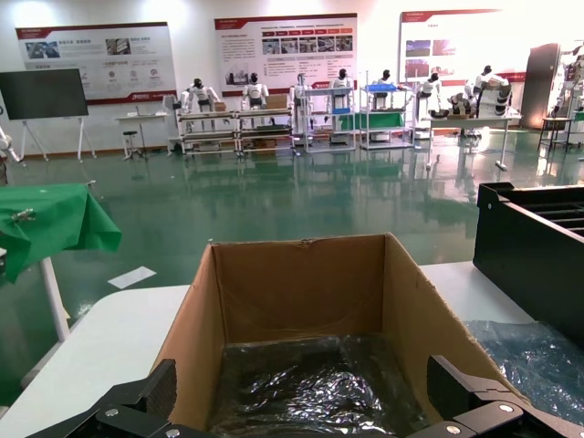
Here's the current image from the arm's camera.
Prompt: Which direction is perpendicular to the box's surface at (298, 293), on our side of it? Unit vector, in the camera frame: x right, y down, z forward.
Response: [0.07, 0.33, -0.94]

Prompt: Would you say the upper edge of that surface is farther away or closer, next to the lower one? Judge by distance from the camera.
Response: closer

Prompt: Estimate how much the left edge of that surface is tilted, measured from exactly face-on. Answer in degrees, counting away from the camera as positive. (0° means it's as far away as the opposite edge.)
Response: -6

